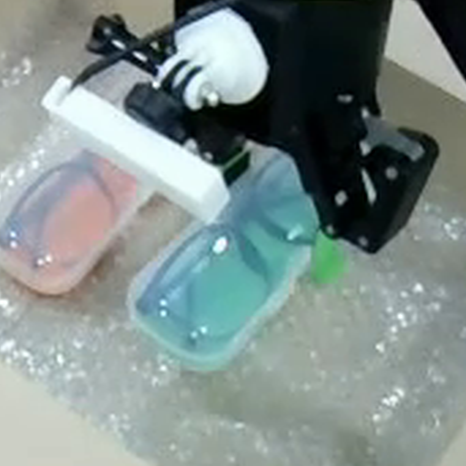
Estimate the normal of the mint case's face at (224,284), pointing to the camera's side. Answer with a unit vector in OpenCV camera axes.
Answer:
[0.14, -0.26, -0.95]
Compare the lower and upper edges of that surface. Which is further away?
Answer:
Upper.
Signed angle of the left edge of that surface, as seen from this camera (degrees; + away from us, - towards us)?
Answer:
-8
